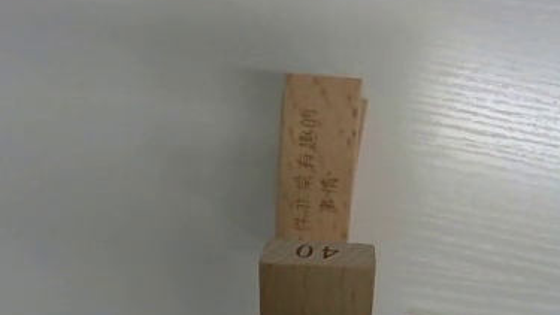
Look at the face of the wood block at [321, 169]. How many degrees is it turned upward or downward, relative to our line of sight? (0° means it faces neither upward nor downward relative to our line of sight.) 8 degrees down.
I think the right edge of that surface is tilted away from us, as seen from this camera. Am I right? No.
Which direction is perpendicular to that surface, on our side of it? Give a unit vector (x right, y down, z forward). x=-0.22, y=0.12, z=-0.97
